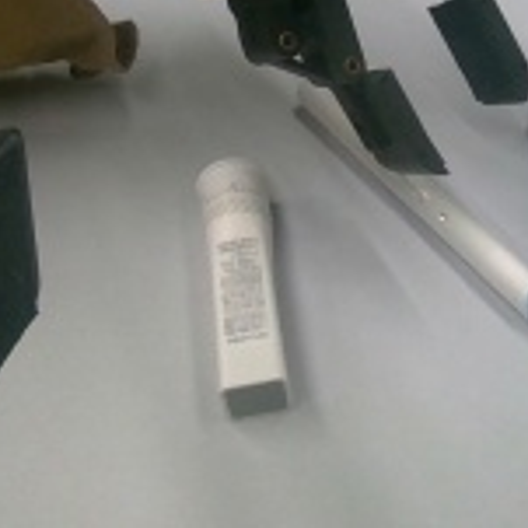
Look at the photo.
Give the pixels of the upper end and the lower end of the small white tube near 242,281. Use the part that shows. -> 232,158 and 253,413
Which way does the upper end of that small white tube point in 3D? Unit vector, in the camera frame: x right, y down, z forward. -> [-0.09, -0.79, 0.61]
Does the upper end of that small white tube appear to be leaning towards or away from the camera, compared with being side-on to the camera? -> away
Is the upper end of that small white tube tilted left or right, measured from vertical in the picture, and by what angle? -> 5° left
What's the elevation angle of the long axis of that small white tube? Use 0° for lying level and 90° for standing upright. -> 2°
